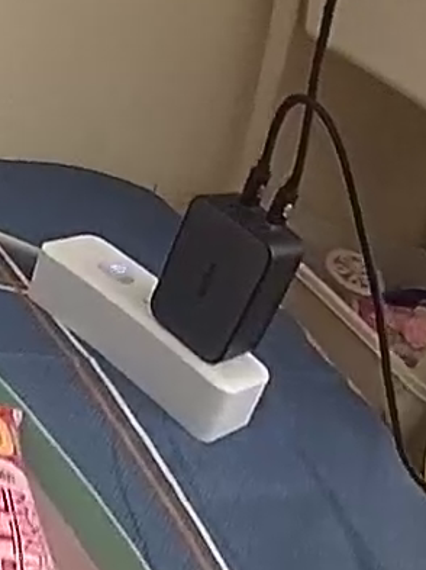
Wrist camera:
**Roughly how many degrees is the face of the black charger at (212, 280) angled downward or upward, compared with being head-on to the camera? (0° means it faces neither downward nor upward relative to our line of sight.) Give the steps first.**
Normal (right, down, forward): [-0.45, 0.18, -0.88]
Result: down by 11°

